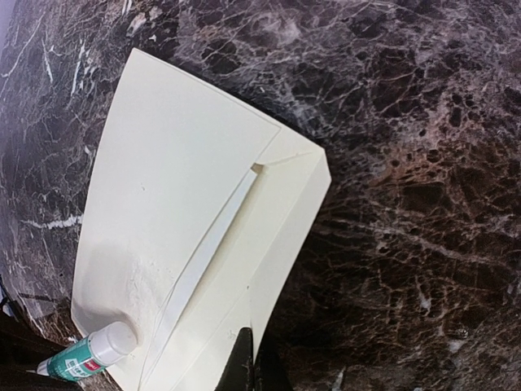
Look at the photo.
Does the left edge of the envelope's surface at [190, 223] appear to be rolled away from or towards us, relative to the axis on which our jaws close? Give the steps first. Normal (right, down, forward): x=-0.45, y=0.06, z=-0.89
Line between the fingertips: x=1.00, y=-0.01, z=0.02
Result: Away.
